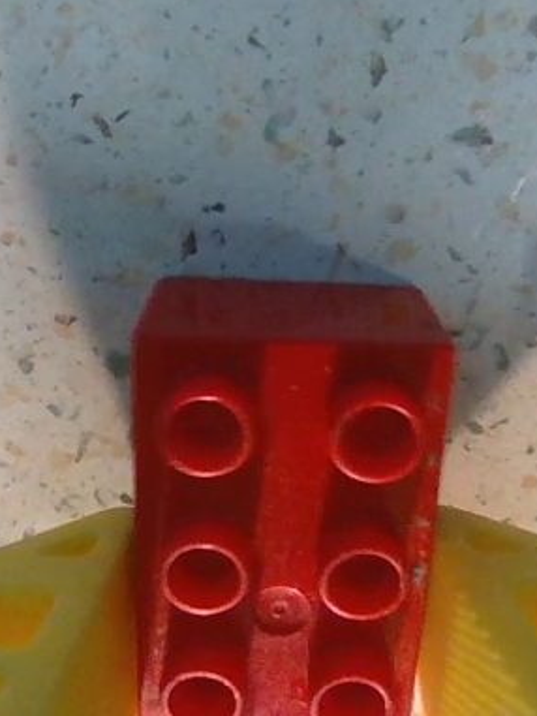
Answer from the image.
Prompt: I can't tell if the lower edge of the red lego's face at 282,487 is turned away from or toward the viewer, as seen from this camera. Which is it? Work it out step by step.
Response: Normal (right, down, forward): [0.01, 0.36, -0.93]
Result: Away.

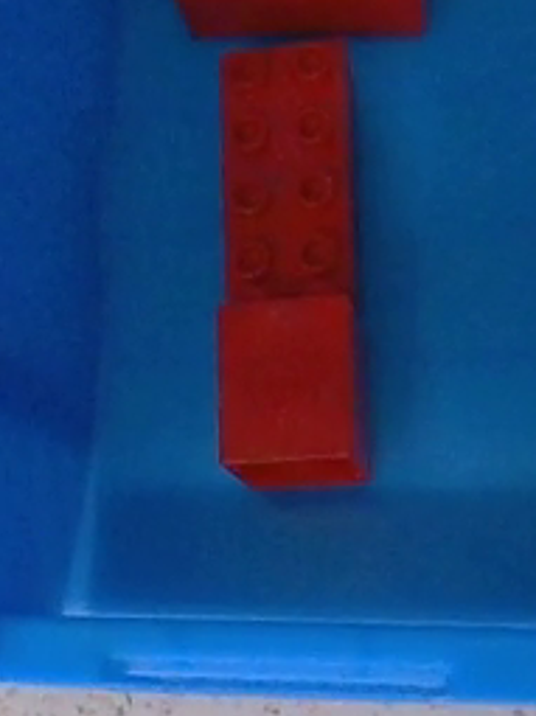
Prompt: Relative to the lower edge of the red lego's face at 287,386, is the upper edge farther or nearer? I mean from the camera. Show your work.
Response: Normal (right, down, forward): [-0.19, -0.30, -0.93]
Result: Farther.

